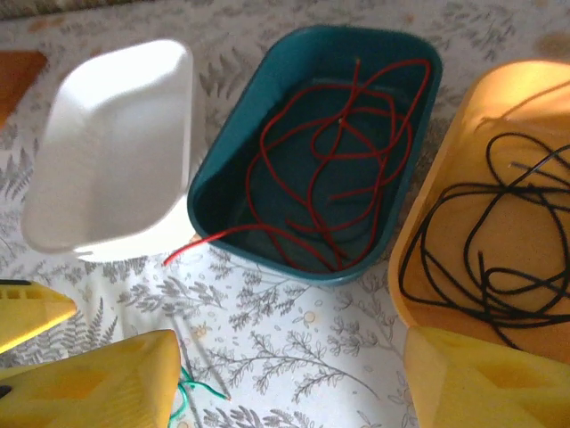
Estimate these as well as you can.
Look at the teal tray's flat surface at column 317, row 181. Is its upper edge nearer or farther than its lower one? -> farther
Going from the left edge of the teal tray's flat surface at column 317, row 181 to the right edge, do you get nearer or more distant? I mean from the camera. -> nearer
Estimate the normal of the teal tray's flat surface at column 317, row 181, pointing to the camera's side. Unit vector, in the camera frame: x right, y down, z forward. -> (-0.21, -0.43, -0.88)
